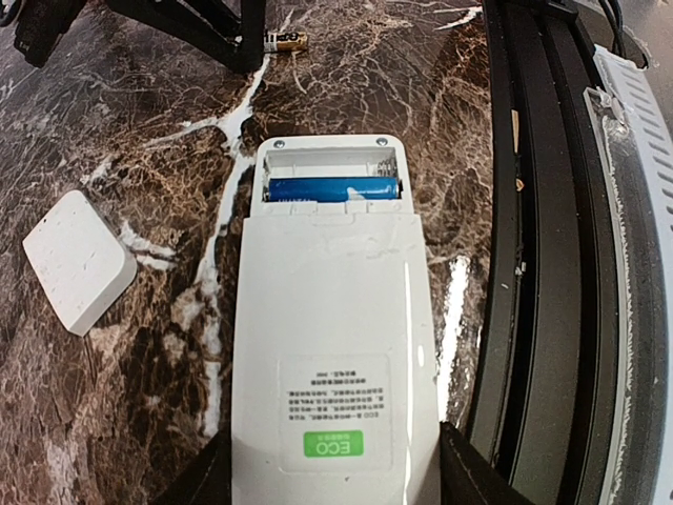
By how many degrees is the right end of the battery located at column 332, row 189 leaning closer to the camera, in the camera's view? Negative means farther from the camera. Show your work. Ends: right column 398, row 188; left column 267, row 192
Axis, left to right (right, down, forward): (1.00, -0.03, -0.01)
Result: 1
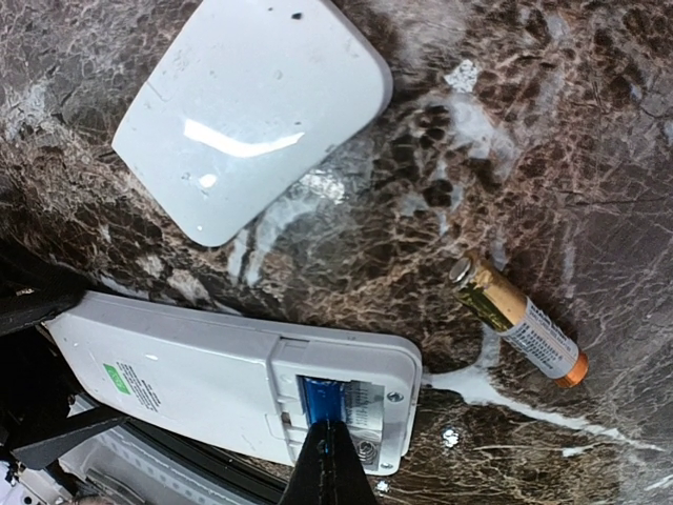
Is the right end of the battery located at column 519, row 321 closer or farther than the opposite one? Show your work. Ends: right column 582, row 380; left column 453, row 265
Axis, left to right (right, down, forward): (0.80, 0.59, 0.10)
Result: farther
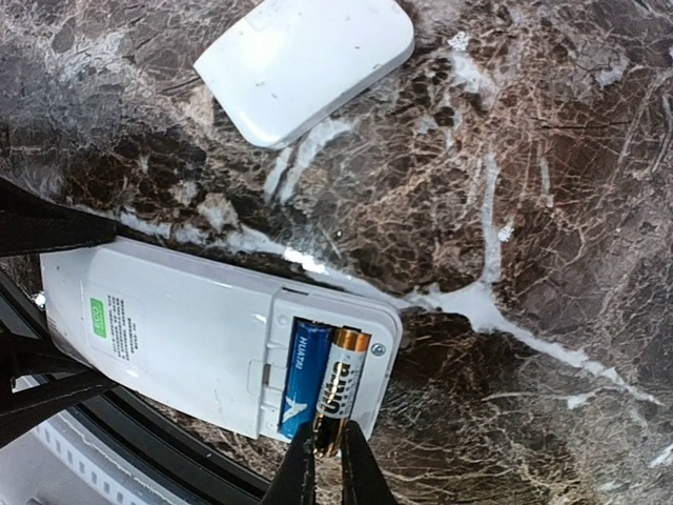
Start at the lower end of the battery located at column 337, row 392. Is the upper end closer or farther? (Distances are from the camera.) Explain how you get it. Ends: upper column 353, row 330; lower column 321, row 455
Axis, lower to upper (right, down, forward): (0.20, -0.96, -0.17)
Result: closer
